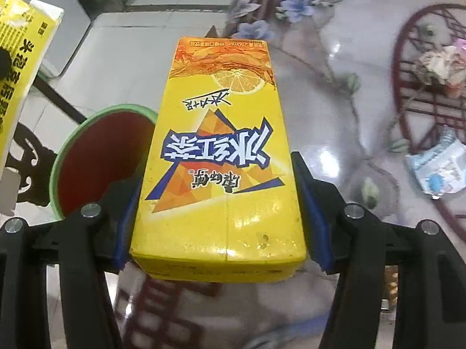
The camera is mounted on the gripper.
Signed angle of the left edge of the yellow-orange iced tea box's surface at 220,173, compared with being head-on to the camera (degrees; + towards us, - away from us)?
2
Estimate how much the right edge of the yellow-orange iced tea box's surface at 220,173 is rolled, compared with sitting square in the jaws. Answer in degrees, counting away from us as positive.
2
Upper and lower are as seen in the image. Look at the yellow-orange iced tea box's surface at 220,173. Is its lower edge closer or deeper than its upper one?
closer
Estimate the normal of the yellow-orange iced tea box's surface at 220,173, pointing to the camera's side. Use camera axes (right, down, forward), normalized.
(0.07, -0.55, -0.83)
